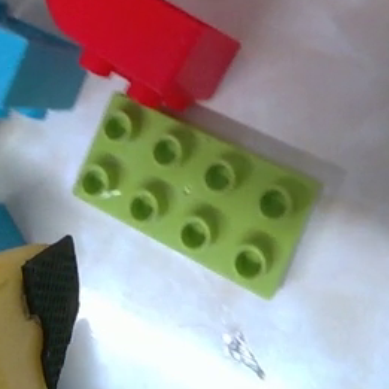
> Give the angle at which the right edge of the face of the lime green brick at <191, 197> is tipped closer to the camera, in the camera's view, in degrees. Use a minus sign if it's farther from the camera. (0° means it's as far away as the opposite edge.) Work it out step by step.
Normal (right, down, forward): x=-0.36, y=0.06, z=-0.93
Result: 22
